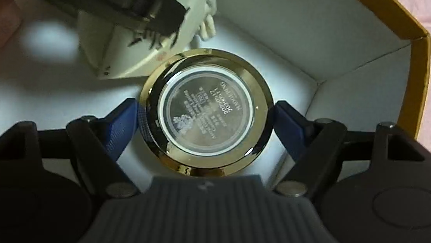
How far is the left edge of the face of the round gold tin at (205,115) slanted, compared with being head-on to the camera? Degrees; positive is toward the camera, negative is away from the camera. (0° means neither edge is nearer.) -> 4
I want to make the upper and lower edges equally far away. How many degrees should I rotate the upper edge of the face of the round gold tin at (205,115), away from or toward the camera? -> Turn it toward the camera by 8 degrees
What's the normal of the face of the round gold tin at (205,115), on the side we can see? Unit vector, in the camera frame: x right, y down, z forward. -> x=0.11, y=-0.11, z=-0.99
